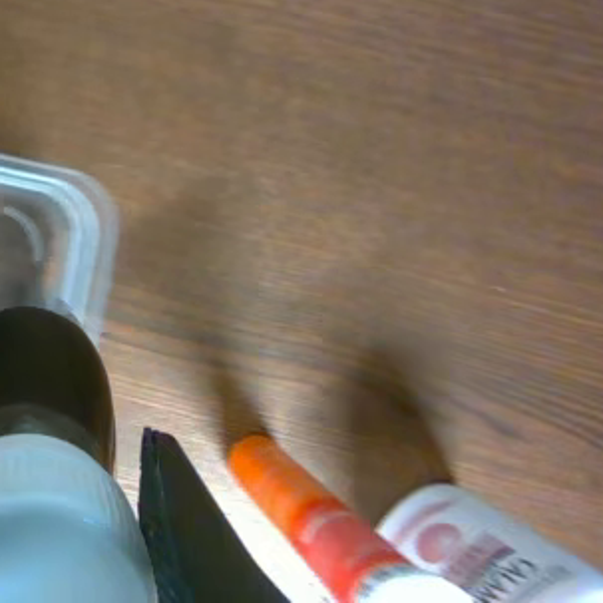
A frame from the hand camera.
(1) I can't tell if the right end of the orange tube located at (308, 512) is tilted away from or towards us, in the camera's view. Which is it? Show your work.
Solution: Ends: right (391, 592); left (236, 443)
Axis, left to right (right, down, forward): [0.42, 0.12, -0.90]
Result: Towards us.
